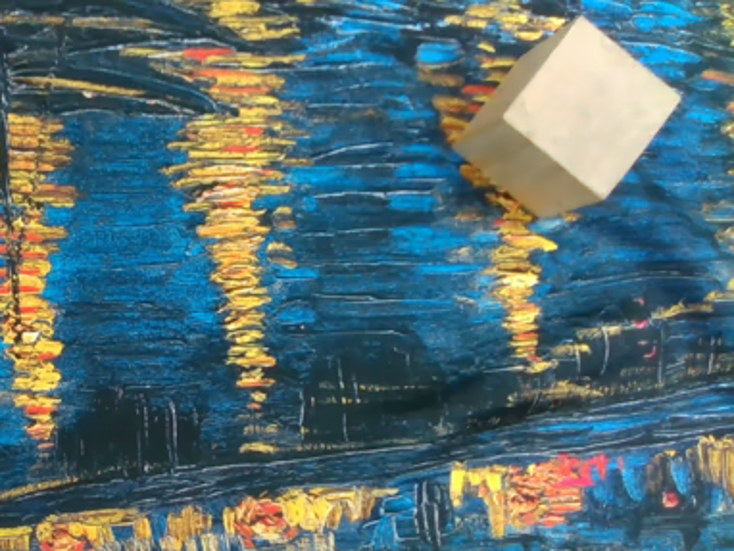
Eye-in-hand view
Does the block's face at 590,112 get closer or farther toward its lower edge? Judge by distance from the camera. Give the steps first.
Normal (right, down, forward): (0.28, -0.07, -0.96)
Result: closer

